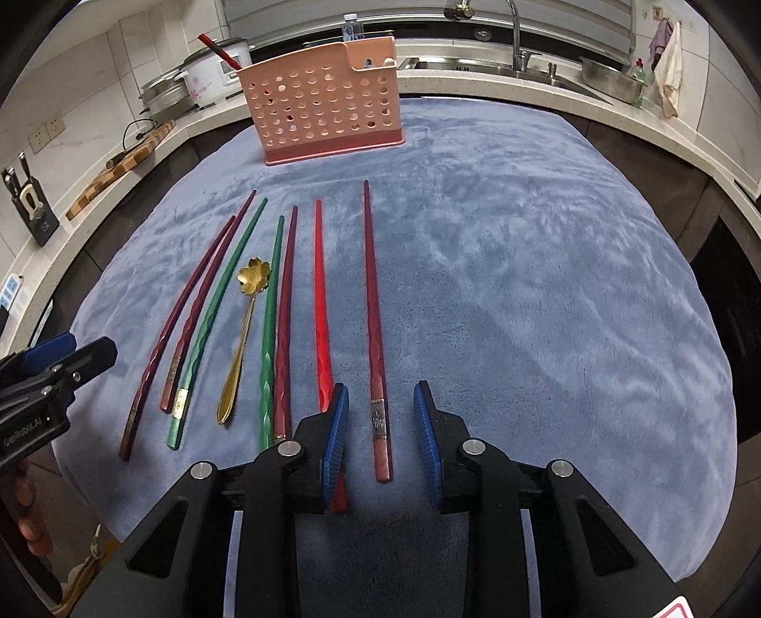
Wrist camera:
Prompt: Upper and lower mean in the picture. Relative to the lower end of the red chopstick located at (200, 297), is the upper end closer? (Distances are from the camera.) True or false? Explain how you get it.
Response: Ends: upper (256, 190); lower (164, 411)
Axis, lower to upper (right, down, forward): (0.01, -0.80, 0.59)
Result: false

